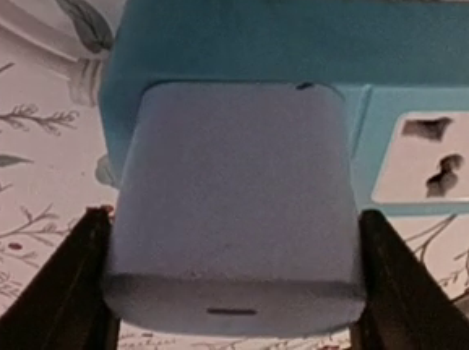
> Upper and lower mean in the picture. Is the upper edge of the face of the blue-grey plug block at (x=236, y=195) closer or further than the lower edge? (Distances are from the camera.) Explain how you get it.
Normal (right, down, forward): [0.02, -0.57, -0.82]
Result: Further.
